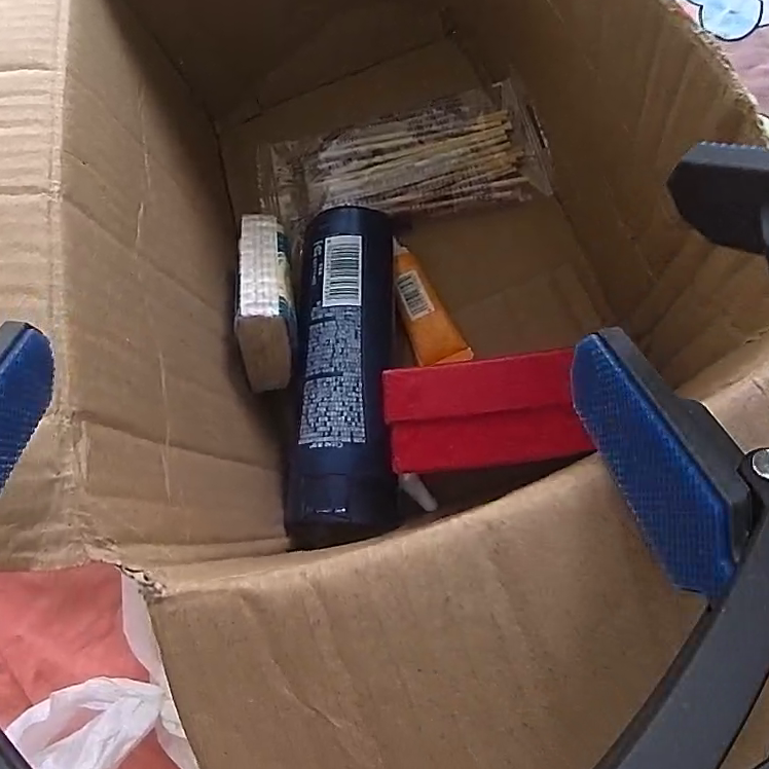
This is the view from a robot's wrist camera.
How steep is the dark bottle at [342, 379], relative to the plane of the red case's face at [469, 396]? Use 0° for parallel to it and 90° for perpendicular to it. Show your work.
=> Ends: upper [346, 206]; lower [336, 550]
Axis, lower to upper (right, down, forward): (-0.01, -0.96, 0.28)
Other normal: (-0.18, 0.04, -0.98)
Result: 18°
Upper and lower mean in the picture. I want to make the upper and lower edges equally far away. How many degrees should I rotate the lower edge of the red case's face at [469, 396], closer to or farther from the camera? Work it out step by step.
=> Normal (right, down, forward): (-0.18, 0.04, -0.98)
Result: turn it 3° closer to the camera
